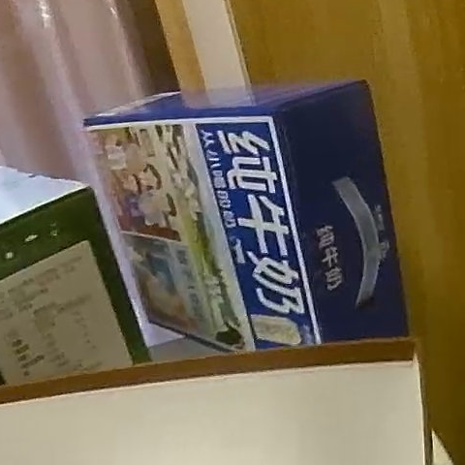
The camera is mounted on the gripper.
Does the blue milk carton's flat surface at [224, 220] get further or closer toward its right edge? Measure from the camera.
closer
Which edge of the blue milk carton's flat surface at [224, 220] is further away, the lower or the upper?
lower
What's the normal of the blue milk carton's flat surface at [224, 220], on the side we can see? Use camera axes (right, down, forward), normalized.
[-0.77, 0.36, -0.53]
